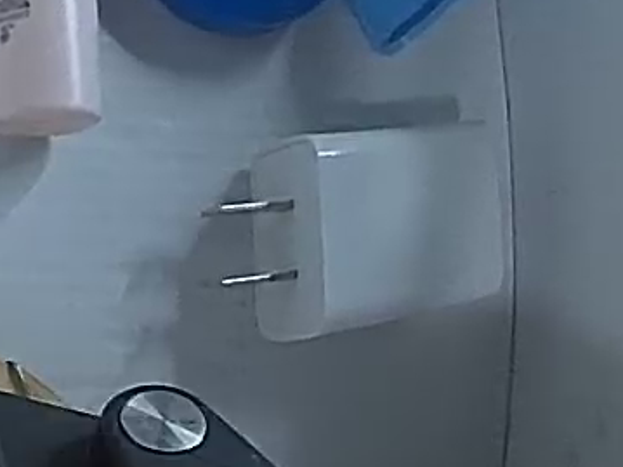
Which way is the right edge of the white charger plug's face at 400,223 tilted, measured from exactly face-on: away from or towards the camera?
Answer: Away
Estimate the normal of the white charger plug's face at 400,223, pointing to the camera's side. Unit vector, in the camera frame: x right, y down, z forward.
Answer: [0.57, -0.08, -0.82]
